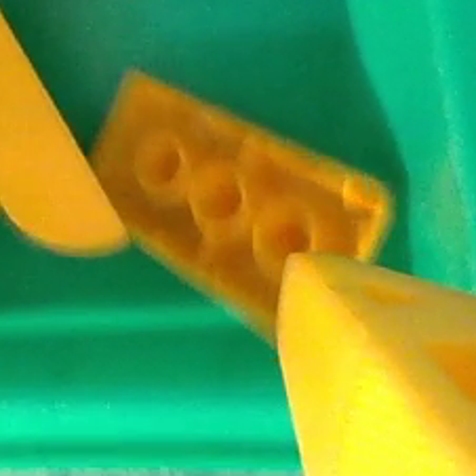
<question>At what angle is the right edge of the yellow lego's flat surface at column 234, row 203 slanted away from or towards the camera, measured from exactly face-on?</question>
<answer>towards by 16°</answer>
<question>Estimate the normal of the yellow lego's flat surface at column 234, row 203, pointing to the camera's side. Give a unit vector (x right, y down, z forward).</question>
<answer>[-0.28, 0.01, -0.96]</answer>
